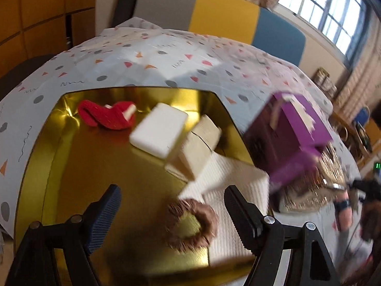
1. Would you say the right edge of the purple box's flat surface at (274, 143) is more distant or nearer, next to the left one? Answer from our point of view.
Nearer
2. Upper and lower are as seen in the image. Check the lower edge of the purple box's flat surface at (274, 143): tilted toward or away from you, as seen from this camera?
Toward
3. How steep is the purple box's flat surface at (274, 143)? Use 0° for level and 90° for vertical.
85°
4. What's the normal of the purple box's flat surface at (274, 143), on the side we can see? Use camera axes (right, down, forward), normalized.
x=-0.96, y=-0.18, z=-0.23
